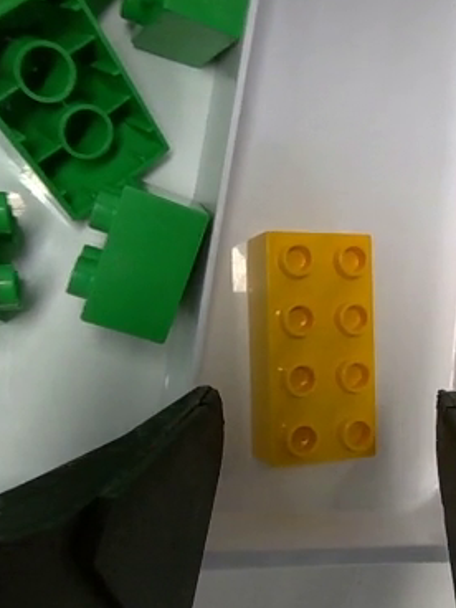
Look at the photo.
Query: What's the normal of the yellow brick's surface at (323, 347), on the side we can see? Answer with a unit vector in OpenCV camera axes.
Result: x=0.24, y=-0.03, z=-0.97
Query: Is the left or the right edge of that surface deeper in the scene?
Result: The right edge.
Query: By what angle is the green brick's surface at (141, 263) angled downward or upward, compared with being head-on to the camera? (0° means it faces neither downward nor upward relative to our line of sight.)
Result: 8° downward.
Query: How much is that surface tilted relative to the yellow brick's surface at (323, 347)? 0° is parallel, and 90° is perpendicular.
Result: 14°.
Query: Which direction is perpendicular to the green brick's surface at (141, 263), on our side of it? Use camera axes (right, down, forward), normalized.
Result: x=0.14, y=0.19, z=-0.97
